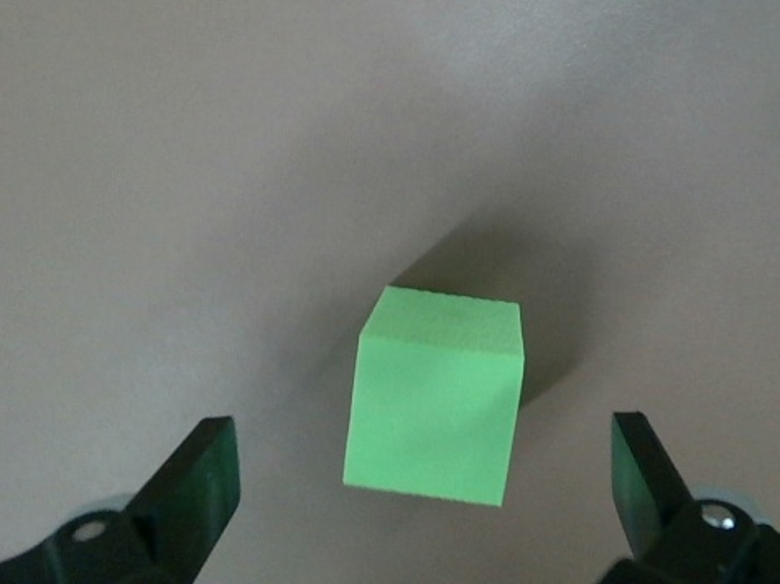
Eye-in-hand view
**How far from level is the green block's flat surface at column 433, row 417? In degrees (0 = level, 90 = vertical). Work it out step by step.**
Normal (right, down, forward): (-0.20, 0.30, -0.93)
Up: (-0.16, 0.31, -0.94)
Result: 2°.

